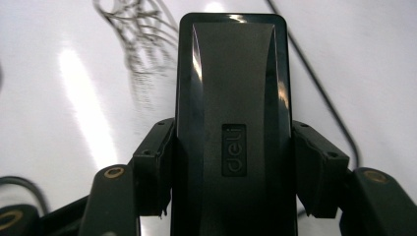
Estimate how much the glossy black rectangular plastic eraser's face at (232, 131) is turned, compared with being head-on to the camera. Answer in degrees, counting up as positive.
6
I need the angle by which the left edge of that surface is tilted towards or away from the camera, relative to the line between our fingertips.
Away by 2 degrees
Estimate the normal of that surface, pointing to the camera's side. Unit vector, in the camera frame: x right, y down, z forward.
x=-0.02, y=-0.16, z=-0.99
